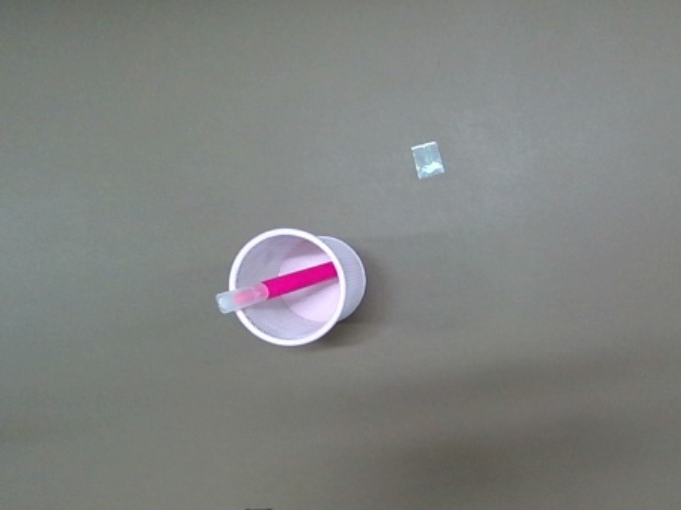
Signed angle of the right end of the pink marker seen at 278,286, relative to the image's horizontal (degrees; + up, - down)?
18
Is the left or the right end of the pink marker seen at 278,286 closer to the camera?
Left.
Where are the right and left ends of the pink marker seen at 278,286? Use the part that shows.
335,268 and 218,305
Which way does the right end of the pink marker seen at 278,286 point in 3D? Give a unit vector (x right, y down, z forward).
(0.75, -0.24, 0.62)
